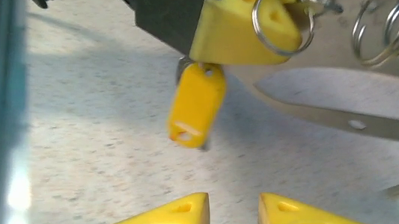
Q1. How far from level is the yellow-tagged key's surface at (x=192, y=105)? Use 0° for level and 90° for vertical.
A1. 81 degrees

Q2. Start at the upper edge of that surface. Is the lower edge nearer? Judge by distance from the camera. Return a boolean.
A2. false

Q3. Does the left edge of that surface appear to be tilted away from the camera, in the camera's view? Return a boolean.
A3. true

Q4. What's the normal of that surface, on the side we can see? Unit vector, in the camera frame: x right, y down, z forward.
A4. x=-0.39, y=0.56, z=-0.73

